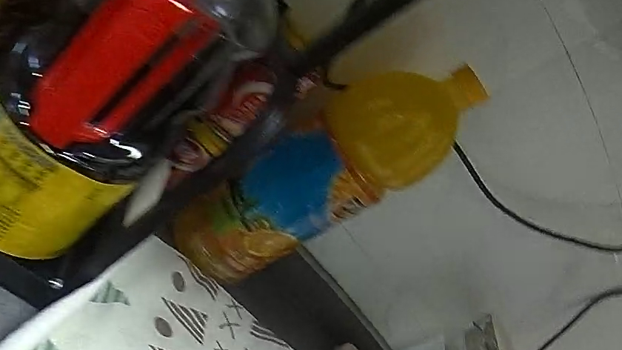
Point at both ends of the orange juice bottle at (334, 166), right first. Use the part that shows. (473, 72) and (191, 266)
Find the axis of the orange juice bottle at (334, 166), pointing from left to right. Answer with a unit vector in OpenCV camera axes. (0.80, -0.57, -0.20)
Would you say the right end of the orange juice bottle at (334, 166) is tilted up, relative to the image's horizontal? Yes.
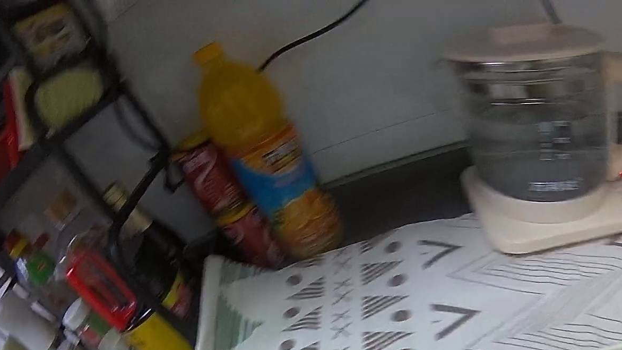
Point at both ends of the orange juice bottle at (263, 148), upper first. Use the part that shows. (204, 46) and (323, 253)
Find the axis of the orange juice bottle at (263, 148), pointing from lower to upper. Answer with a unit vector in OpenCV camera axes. (-0.44, -0.84, -0.31)
